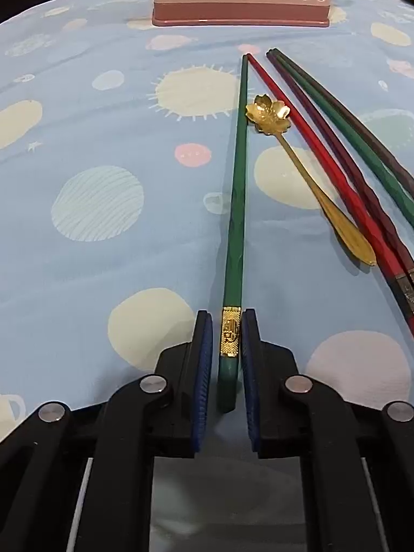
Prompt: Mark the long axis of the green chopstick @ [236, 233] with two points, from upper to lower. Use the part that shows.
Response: [244, 54] and [225, 412]

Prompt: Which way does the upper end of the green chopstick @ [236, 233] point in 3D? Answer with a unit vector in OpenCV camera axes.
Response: [0.09, -0.90, 0.43]

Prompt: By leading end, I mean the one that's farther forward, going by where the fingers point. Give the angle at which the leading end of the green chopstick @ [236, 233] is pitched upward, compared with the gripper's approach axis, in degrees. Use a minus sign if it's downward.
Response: 42

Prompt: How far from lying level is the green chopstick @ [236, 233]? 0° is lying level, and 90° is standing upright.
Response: 1 degree

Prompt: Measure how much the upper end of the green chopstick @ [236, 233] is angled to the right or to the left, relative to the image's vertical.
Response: right by 3 degrees

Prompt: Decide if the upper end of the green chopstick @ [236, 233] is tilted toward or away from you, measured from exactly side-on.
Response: away

